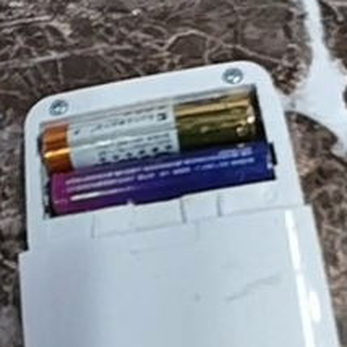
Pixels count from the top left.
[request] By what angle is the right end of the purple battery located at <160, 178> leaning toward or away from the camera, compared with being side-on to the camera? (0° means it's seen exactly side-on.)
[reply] 5 deg toward the camera
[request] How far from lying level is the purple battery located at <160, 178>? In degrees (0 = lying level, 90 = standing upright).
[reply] 1 deg
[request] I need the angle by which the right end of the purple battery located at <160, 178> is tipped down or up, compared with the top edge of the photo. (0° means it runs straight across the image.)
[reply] 10 deg up
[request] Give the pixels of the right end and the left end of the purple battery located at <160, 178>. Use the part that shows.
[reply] <271, 160> and <50, 199>
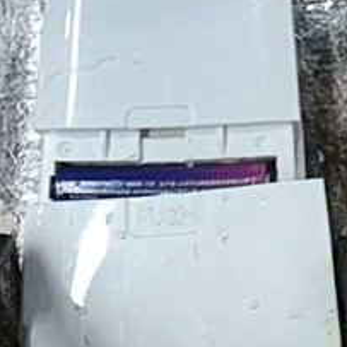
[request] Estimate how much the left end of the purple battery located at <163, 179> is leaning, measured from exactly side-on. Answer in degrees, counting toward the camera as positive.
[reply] -10
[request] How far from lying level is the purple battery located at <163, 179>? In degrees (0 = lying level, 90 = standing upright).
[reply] 2 deg
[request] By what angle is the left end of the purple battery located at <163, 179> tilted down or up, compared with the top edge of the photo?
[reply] 3 deg down
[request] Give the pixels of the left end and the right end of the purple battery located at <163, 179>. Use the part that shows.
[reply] <51, 182> and <274, 171>
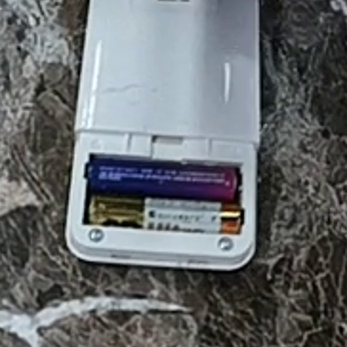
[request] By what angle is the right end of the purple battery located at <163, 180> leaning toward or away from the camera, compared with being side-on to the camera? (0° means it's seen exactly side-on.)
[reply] 2 deg toward the camera
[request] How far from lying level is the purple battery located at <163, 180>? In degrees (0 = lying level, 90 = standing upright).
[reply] 3 deg
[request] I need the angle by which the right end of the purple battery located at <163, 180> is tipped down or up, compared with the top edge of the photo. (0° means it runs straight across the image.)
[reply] 5 deg down
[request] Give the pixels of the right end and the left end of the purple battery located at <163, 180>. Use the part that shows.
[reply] <239, 186> and <86, 173>
